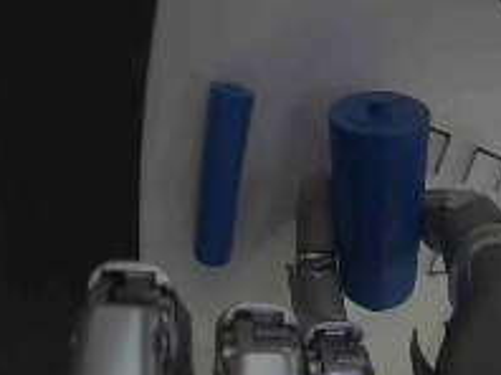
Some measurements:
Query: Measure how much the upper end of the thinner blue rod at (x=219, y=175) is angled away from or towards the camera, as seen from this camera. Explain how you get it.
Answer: Ends: upper (x=232, y=84); lower (x=211, y=265)
Axis, lower to upper (right, down, forward): (0.17, -0.92, -0.34)
Result: 20 degrees towards the camera
